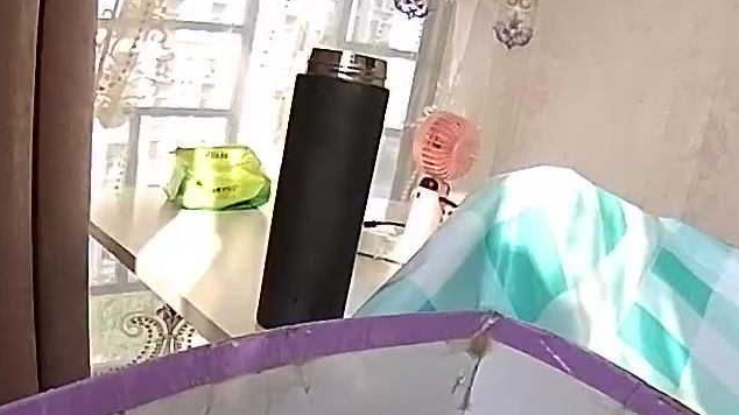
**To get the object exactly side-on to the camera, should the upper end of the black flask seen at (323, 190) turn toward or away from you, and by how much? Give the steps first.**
Ends: upper (349, 51); lower (297, 332)
Axis, lower to upper (right, down, forward): x=0.20, y=-0.97, z=-0.14
Result: turn it 8 degrees away from me

